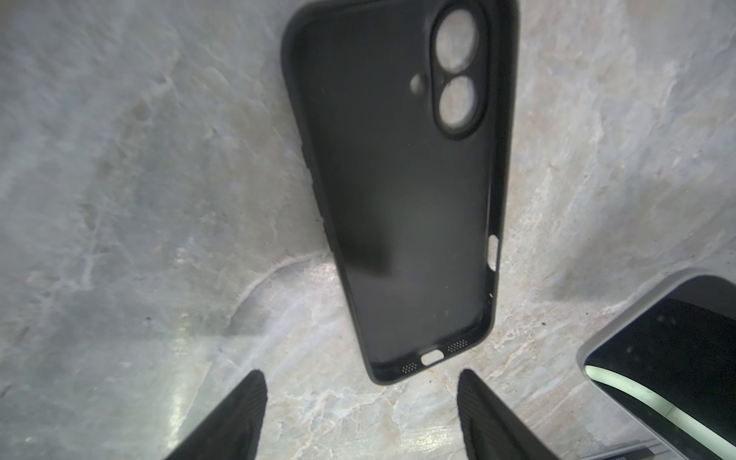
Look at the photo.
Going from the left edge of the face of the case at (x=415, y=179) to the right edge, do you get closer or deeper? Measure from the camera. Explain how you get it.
Normal (right, down, forward): (0.31, 0.38, -0.87)
Result: Deeper.

